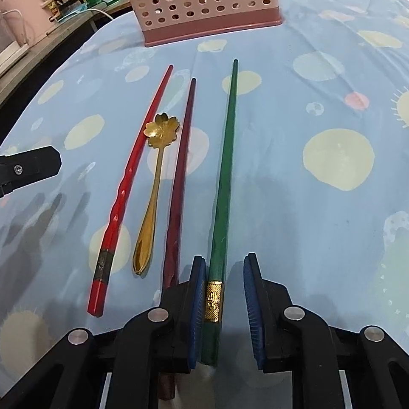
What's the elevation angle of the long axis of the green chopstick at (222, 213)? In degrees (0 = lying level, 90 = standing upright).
1°.
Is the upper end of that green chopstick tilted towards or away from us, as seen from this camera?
Away from us.
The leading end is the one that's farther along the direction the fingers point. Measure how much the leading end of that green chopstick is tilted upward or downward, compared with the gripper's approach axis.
Upward by 43°.
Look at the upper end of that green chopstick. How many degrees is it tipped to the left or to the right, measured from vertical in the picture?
To the right by 5°.
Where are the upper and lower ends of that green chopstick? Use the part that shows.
(235, 59) and (208, 366)
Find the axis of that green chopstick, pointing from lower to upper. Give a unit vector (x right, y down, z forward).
[0.11, -0.86, 0.51]
